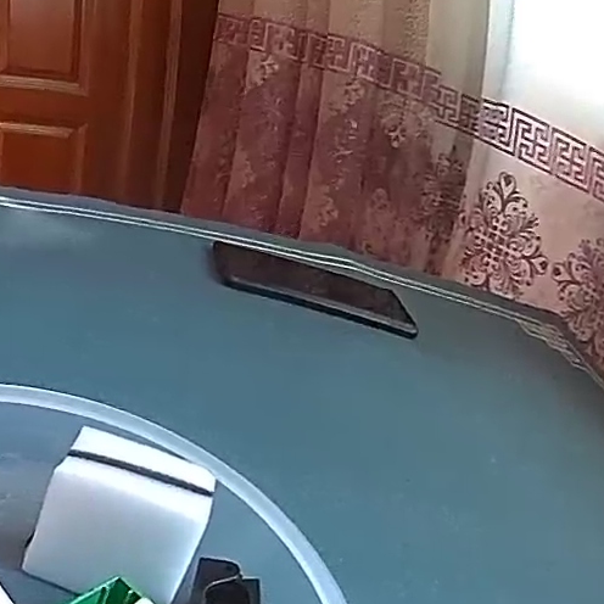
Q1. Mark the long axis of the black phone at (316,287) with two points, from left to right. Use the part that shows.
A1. (211,258) and (419,321)

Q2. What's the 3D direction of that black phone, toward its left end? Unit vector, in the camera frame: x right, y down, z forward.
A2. [-0.94, -0.22, -0.26]

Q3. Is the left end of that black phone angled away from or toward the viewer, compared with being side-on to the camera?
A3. Toward

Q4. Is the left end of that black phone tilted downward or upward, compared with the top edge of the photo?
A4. Up

